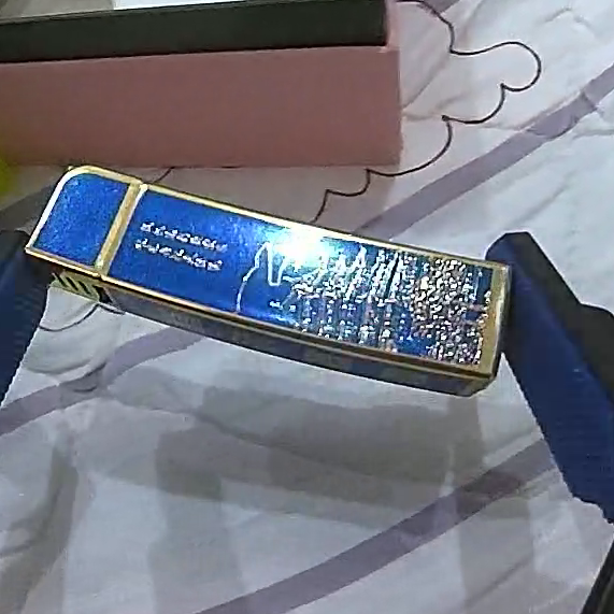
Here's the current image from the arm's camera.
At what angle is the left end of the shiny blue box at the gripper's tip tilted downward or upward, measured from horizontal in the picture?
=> 15° up
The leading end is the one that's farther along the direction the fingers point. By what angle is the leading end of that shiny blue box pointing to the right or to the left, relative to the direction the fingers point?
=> 75° left
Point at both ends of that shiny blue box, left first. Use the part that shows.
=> <38, 213> and <503, 340>
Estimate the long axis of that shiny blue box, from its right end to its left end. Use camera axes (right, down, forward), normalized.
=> x=-0.96, y=-0.26, z=0.06
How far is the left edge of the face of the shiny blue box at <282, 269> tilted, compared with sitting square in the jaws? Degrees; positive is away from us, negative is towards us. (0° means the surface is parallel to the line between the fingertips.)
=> 3
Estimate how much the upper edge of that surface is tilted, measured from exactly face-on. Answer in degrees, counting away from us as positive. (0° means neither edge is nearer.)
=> 18
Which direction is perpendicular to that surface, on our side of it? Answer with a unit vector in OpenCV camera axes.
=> x=0.02, y=-0.26, z=-0.97
